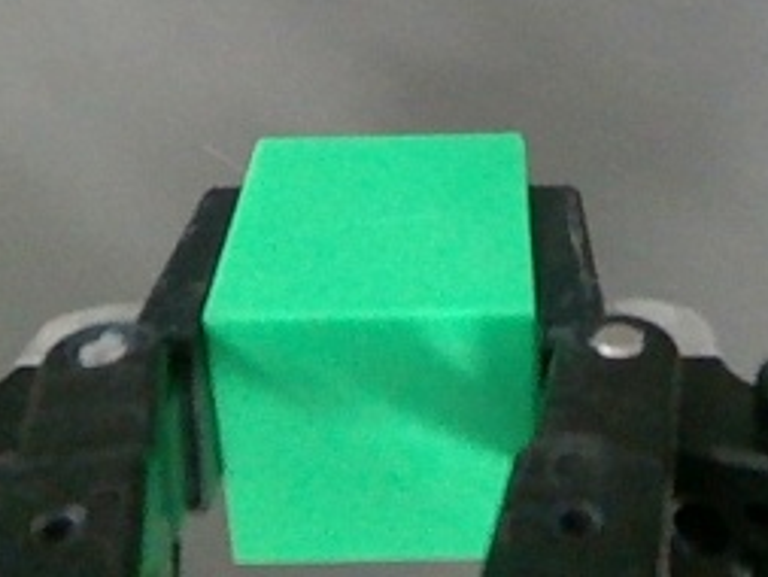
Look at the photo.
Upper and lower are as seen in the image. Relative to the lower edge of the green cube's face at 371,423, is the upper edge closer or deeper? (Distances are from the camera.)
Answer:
Closer
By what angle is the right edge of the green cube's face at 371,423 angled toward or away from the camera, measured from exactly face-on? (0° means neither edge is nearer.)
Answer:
Toward the camera by 4°
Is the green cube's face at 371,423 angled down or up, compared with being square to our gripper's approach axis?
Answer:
Down
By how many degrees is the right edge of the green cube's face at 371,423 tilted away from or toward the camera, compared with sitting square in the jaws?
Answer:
Away from the camera by 1°
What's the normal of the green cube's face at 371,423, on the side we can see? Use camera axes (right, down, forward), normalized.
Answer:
[-0.04, 0.60, -0.80]
